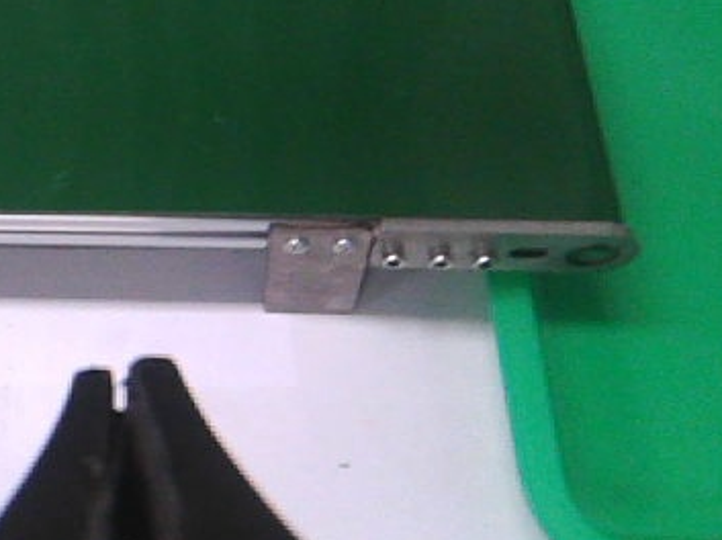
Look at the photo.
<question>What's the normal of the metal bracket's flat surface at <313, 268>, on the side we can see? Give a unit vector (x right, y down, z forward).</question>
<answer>(0.07, 0.89, -0.44)</answer>
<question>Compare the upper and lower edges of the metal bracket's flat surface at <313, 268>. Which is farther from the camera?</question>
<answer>lower</answer>
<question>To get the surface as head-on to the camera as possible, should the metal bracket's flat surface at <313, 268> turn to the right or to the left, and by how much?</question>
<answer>turn it 6° left</answer>
